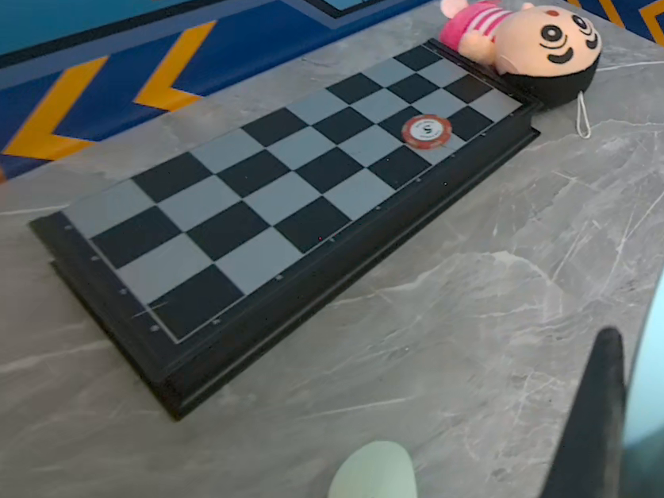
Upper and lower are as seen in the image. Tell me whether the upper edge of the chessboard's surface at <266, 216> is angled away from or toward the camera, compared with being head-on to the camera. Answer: away
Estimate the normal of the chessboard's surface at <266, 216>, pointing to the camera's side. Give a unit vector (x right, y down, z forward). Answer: x=-0.15, y=-0.64, z=-0.75
